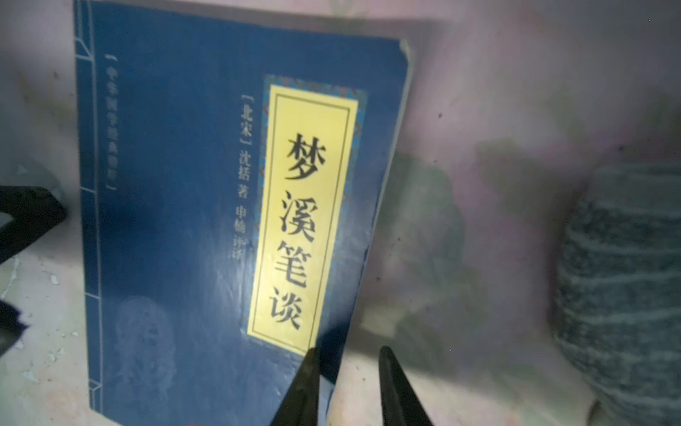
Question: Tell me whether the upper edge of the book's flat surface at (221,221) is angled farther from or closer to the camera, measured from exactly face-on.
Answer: Closer to the camera.

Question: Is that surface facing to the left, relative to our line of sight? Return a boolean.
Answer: True

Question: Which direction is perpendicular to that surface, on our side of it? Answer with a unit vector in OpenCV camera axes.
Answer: (-0.22, 0.18, -0.96)

